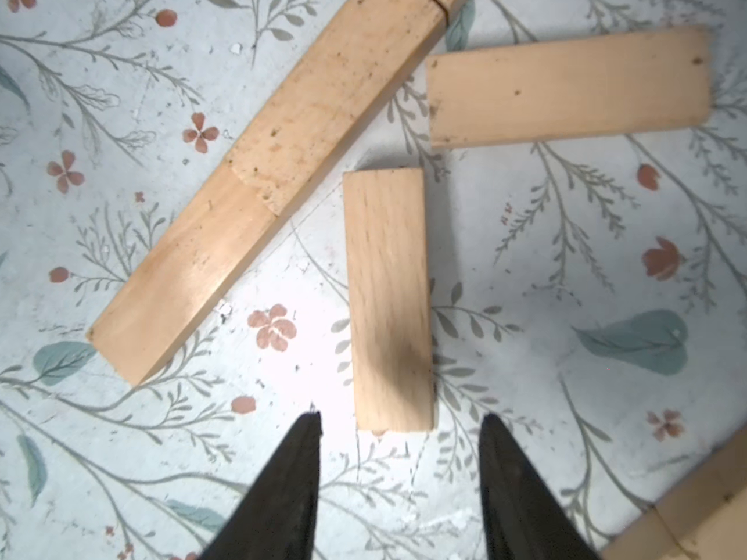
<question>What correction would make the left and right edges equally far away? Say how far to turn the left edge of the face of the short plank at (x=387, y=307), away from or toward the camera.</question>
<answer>turn it toward the camera by 8 degrees</answer>
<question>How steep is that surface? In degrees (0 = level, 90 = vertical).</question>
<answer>2 degrees</answer>
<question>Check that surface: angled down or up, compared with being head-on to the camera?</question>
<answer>down</answer>
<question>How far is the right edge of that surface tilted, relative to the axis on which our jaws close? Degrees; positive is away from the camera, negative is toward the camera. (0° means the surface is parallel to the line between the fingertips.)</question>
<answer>-5</answer>
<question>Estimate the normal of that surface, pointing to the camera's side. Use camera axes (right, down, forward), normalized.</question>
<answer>[-0.17, 0.19, -0.97]</answer>
